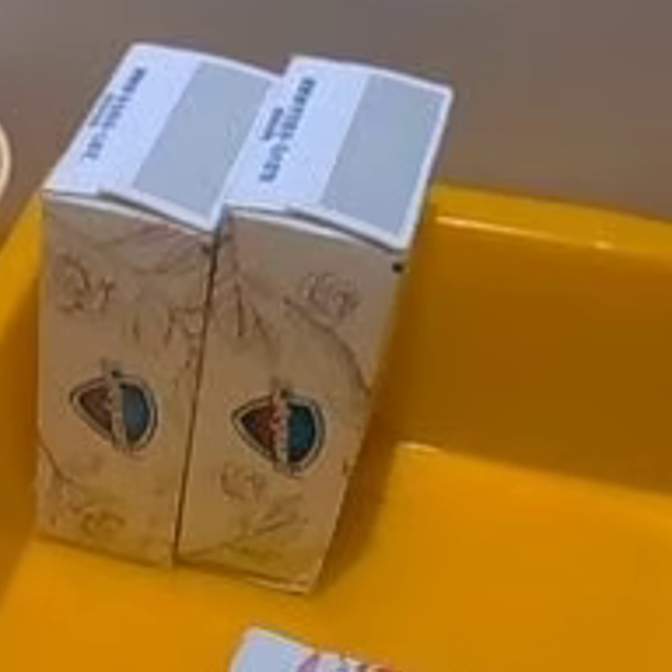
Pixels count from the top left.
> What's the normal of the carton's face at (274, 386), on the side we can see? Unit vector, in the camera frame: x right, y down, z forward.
[-0.20, 0.58, -0.79]
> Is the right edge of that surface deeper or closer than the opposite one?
Closer.
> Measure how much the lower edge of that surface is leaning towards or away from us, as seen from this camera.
39° away.
